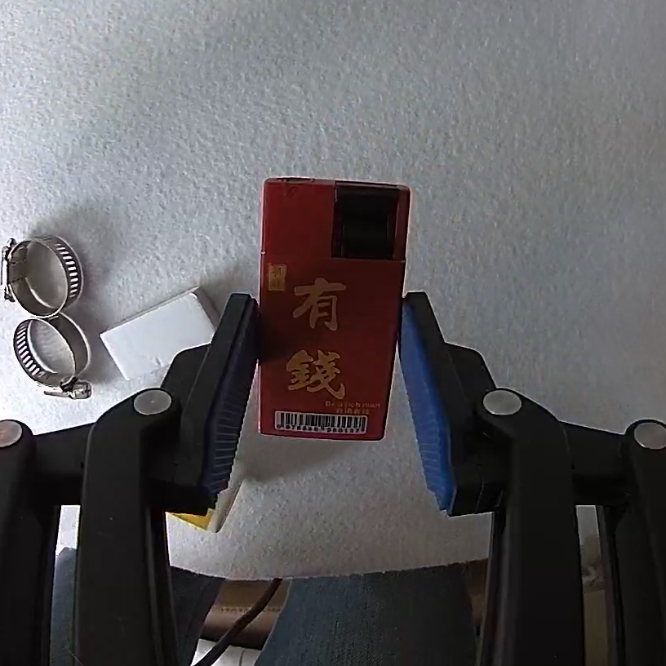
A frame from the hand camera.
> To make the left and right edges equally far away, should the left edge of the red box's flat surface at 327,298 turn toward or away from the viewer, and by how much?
0°.
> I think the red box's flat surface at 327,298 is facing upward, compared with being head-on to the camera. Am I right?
Nope.
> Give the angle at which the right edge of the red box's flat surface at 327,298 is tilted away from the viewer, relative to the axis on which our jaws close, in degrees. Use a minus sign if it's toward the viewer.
0
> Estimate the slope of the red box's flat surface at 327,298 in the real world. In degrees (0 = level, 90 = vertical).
3°.
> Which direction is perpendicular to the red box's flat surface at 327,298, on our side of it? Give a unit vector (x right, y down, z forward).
x=0.00, y=0.39, z=-0.92
